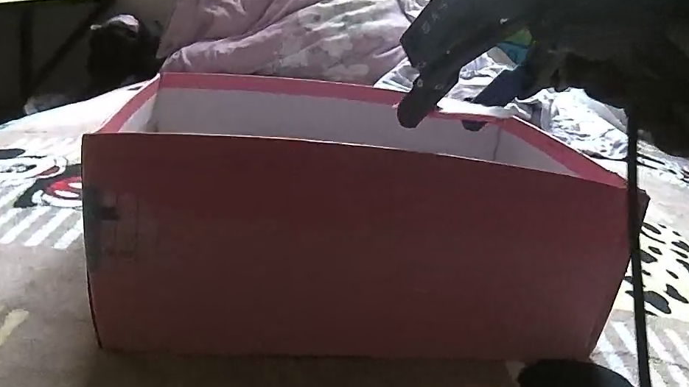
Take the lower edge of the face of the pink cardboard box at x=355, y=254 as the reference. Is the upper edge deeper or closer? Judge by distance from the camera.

Closer

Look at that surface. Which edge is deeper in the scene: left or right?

Right

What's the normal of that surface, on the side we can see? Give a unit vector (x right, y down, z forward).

(0.15, 0.34, -0.93)

